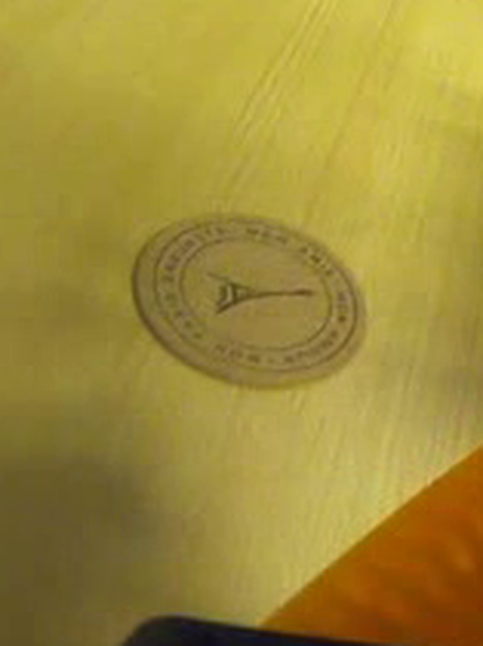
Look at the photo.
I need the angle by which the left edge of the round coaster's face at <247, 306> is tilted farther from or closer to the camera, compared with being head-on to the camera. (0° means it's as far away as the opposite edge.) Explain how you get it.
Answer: Normal (right, down, forward): (0.18, -0.57, -0.80)
Result: closer to the camera by 13°
